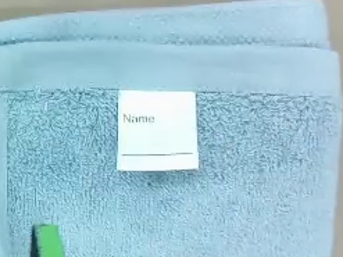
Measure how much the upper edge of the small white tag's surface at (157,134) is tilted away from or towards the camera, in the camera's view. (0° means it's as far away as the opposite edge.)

6° away from the camera

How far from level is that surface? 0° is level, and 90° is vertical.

13°

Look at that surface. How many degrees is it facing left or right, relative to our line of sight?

11° right

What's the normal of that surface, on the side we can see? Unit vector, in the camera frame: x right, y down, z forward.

x=0.21, y=-0.11, z=-0.97

